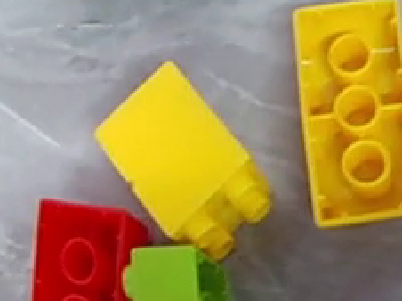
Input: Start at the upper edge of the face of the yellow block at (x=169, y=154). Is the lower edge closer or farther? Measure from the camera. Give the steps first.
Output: Normal (right, down, forward): x=-0.29, y=-0.31, z=-0.91
Result: Closer
